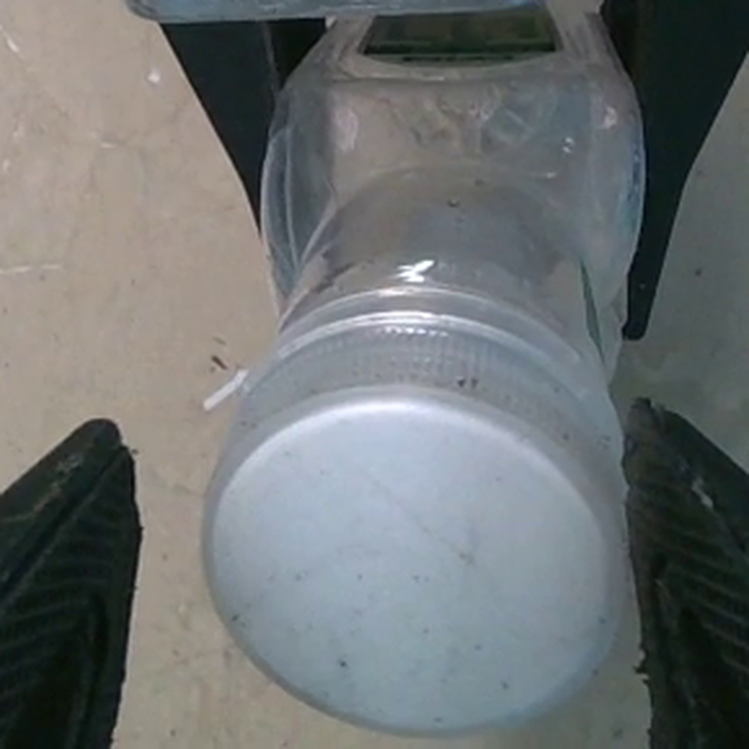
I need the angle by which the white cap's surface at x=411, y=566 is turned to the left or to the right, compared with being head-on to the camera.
Left by 7 degrees.

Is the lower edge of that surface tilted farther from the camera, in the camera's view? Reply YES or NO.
YES

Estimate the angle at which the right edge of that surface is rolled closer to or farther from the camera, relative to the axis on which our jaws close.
Closer by 6 degrees.

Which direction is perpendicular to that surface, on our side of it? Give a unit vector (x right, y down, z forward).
(-0.12, 0.48, -0.87)

